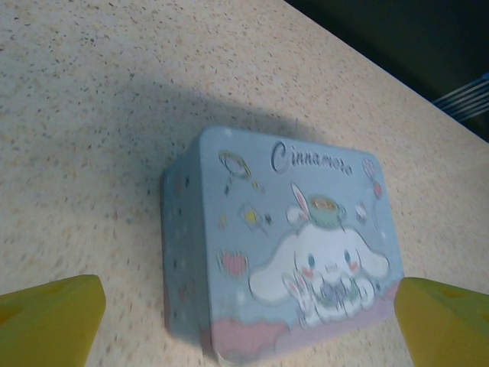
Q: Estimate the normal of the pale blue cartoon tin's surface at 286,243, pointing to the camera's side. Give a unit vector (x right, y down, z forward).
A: [0.53, -0.26, -0.81]
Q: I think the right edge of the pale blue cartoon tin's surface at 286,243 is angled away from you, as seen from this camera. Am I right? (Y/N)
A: Y
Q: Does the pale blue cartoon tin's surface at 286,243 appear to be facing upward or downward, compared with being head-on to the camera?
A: Upward
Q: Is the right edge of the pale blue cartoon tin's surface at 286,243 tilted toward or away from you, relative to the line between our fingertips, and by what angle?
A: Away from me by 33 deg
